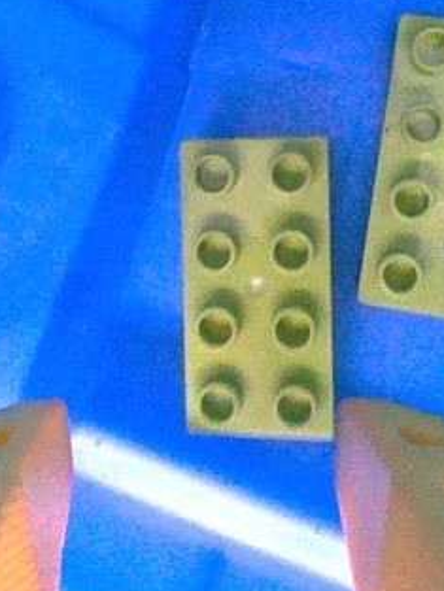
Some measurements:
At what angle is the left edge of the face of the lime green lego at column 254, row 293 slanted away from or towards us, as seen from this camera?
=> 5° away.
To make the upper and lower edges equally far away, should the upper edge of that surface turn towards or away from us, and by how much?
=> Turn it 10° away from us.
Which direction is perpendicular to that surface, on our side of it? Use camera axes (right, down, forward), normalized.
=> (-0.14, 0.17, -0.98)
